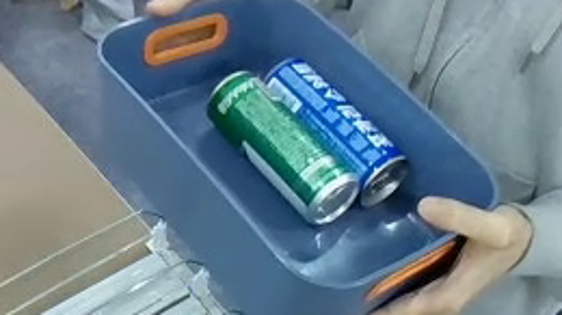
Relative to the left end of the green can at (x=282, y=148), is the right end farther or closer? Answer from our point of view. Closer.
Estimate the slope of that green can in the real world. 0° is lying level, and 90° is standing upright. 2°.
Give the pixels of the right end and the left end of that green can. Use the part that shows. (x=344, y=212) and (x=218, y=86)
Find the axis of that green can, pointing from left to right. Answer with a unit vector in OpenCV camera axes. x=0.63, y=0.65, z=-0.44
